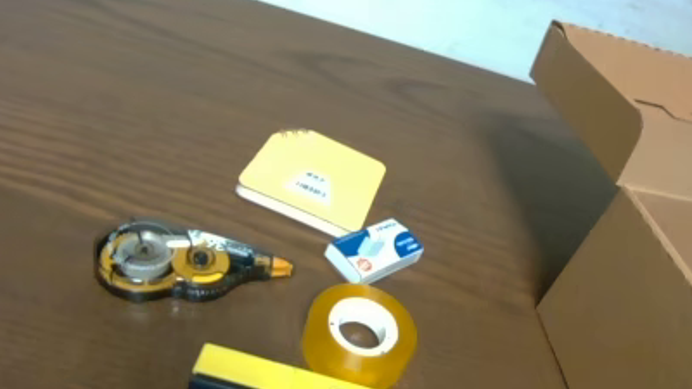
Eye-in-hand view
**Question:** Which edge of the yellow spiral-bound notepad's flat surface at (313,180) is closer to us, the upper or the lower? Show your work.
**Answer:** Normal (right, down, forward): [0.28, -0.73, -0.62]
Result: Lower

